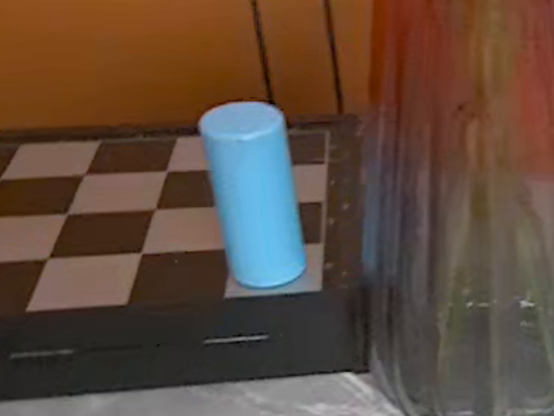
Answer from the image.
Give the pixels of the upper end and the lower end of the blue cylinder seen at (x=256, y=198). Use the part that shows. (x=240, y=101) and (x=271, y=290)
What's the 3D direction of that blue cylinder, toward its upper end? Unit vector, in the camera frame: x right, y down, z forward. x=-0.11, y=-0.89, z=-0.43
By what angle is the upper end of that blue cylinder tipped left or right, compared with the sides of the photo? Left by 9°
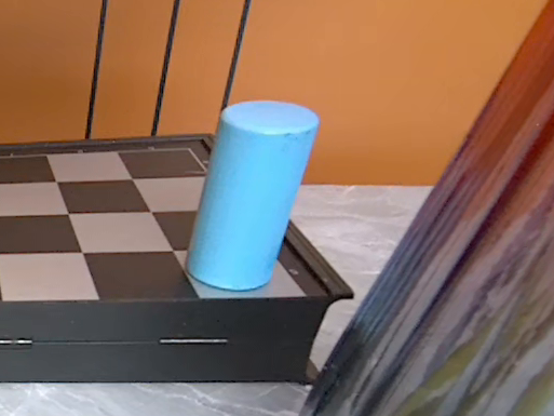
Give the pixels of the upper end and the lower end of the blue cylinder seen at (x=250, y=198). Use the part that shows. (x=277, y=101) and (x=225, y=289)
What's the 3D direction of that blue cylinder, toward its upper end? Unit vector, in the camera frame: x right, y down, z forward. x=0.20, y=-0.89, z=-0.40
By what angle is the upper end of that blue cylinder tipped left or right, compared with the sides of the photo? Right by 16°
